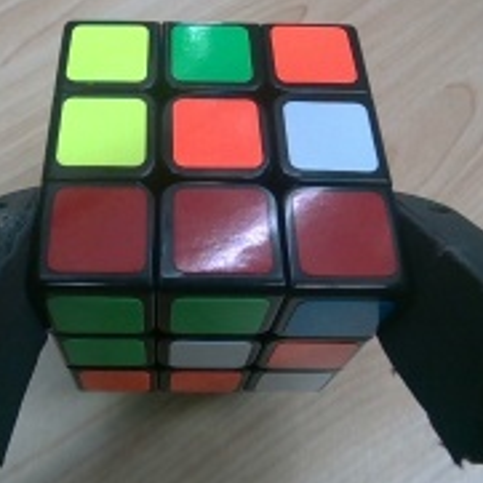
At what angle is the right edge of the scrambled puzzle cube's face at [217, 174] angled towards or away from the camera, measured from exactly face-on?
6 deg away

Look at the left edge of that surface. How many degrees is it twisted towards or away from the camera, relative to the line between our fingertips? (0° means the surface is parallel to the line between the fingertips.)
0 deg

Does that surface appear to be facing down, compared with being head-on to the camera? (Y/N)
N

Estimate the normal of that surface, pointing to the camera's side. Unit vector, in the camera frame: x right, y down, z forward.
(0.13, -0.39, -0.91)

